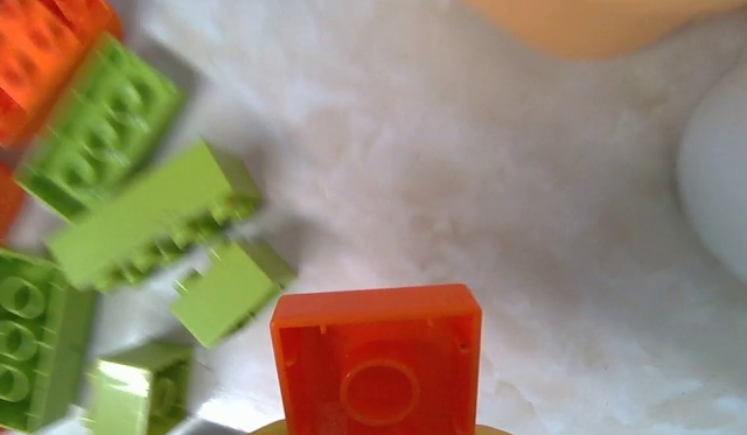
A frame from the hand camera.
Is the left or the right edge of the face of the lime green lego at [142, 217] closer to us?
the right edge
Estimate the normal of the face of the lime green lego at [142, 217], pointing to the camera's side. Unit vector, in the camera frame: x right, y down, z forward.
x=-0.08, y=-0.06, z=-0.99
